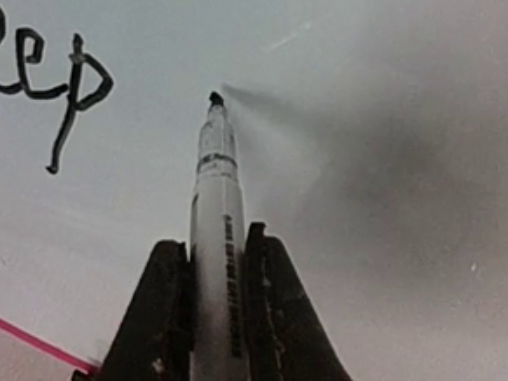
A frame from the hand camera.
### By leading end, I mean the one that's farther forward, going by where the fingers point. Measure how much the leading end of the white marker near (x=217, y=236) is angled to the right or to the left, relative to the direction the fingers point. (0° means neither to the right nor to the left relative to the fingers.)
0 deg

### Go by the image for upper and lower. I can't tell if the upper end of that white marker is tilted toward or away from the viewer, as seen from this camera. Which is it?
away

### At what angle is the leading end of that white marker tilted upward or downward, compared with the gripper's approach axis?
down by 12 deg

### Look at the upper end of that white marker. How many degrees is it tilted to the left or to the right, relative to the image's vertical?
left by 1 deg

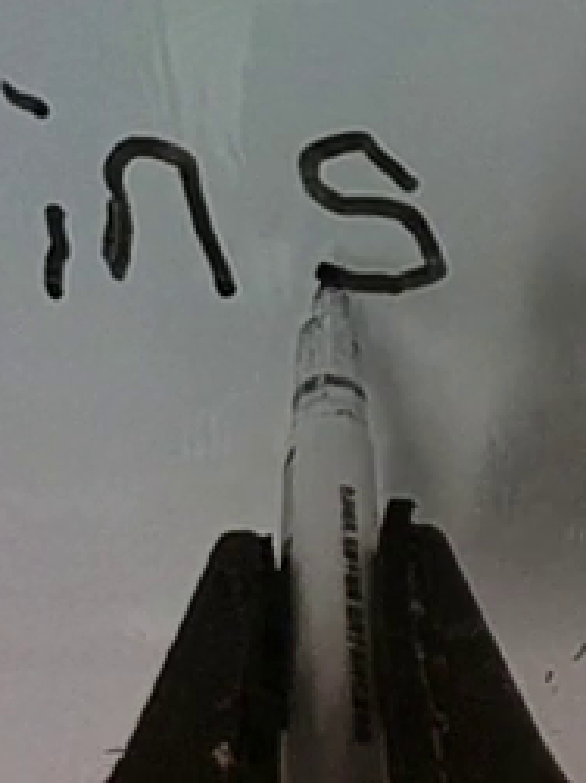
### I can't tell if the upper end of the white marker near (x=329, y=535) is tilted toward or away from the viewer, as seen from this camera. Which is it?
away

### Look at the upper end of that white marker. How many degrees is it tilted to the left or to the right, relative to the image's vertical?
left by 1 deg

